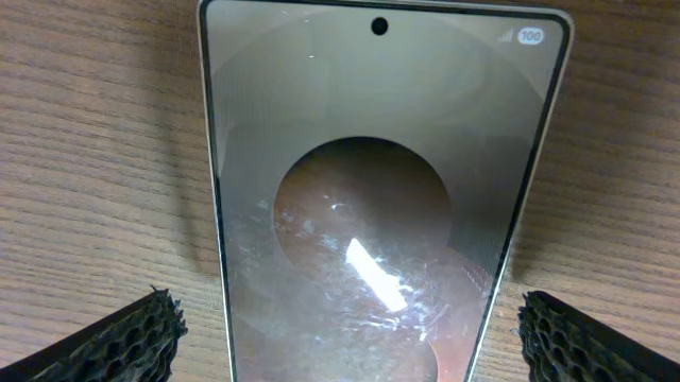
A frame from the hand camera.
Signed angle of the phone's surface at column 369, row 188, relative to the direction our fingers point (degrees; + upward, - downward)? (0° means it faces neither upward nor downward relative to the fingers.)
2
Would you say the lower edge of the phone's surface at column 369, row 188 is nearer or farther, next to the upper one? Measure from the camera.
Farther.
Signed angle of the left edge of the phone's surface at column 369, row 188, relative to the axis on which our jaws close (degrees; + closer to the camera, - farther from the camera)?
-4
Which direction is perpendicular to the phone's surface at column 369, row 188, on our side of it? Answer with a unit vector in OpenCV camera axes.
x=-0.08, y=0.41, z=-0.91
